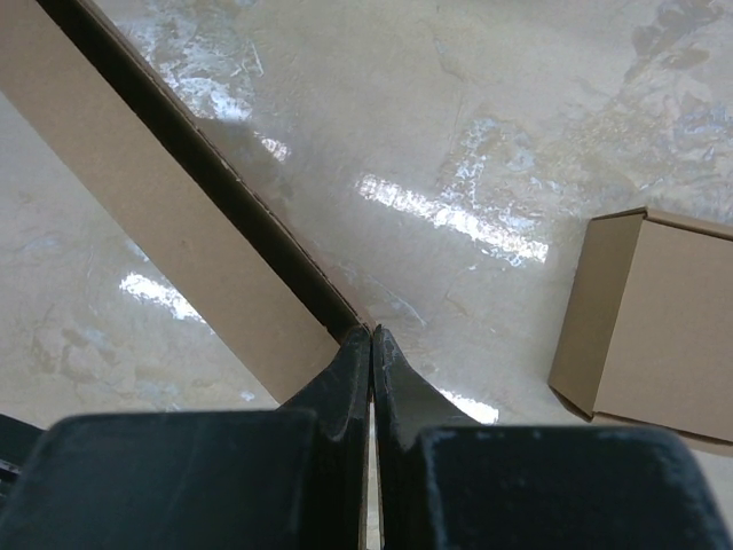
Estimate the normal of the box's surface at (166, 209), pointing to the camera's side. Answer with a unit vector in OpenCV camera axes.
(0.01, -0.01, -1.00)
